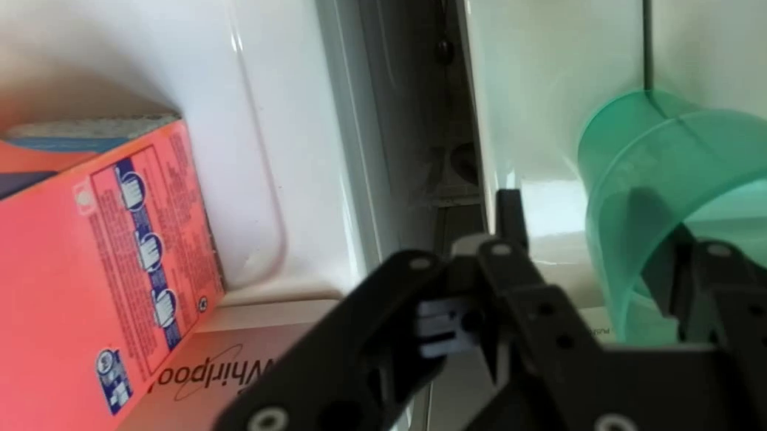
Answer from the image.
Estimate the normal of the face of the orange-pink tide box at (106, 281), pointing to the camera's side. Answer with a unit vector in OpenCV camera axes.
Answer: x=0.98, y=-0.06, z=-0.19
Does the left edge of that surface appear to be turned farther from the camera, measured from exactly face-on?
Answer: no
